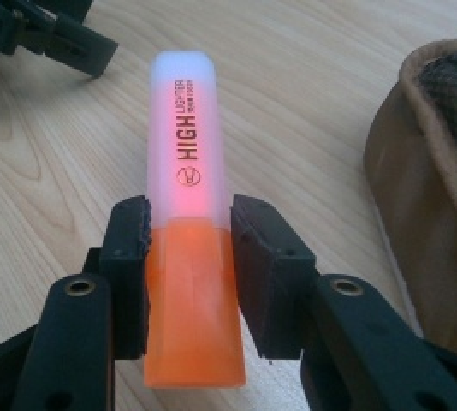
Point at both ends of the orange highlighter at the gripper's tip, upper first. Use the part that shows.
(180, 51) and (197, 386)
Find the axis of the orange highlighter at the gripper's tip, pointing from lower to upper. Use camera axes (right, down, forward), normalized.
[-0.09, -0.91, 0.40]
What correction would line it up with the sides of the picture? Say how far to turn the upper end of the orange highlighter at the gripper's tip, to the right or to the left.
Turn it 3° right.
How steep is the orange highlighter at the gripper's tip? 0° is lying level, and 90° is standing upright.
13°.
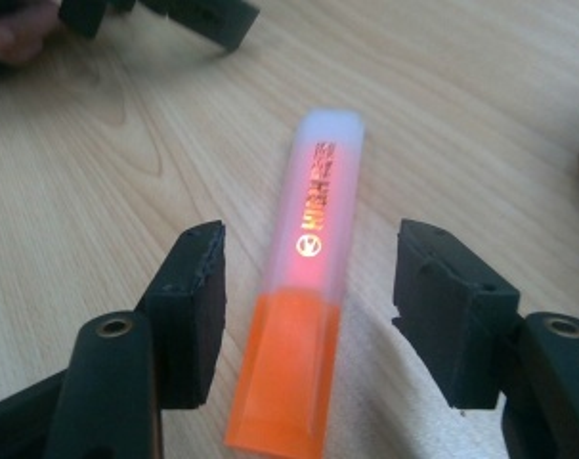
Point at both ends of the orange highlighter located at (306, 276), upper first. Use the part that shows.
(334, 109) and (275, 457)
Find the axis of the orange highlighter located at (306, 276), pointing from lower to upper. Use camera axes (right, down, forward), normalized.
[0.17, -0.83, 0.54]
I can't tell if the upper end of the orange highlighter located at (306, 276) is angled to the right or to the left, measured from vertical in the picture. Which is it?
Right.
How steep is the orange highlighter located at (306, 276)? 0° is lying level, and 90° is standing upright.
2°.
